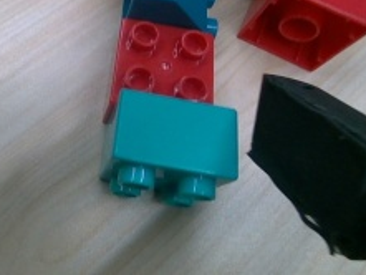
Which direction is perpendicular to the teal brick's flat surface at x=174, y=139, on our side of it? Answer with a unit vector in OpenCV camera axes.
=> [0.31, -0.24, -0.92]
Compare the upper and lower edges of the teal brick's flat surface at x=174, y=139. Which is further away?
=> Upper
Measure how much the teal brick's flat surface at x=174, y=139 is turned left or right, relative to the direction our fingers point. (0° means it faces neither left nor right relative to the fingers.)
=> 5 degrees right
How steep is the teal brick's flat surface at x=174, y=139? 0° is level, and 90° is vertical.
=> 2 degrees
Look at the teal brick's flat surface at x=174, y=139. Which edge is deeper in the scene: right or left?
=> Right
